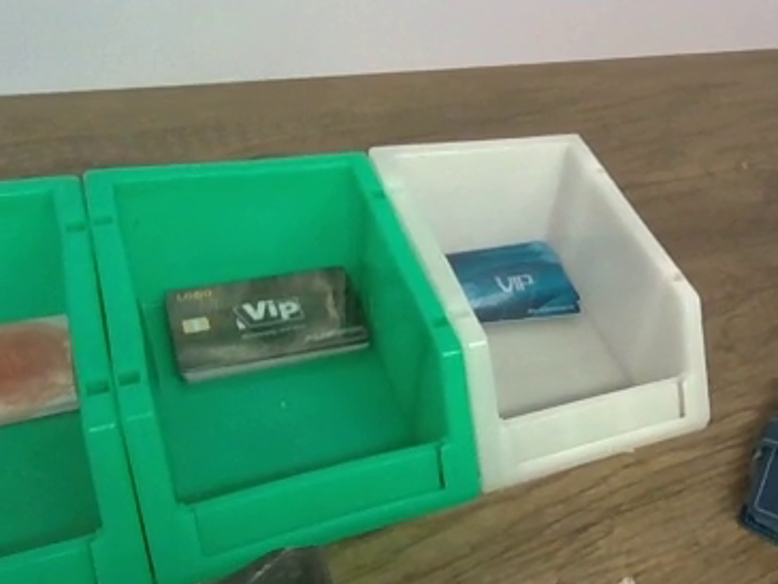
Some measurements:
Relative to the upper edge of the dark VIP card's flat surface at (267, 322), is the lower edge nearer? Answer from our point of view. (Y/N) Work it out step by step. Normal (right, down, forward): [0.02, -0.63, -0.78]
Result: Y
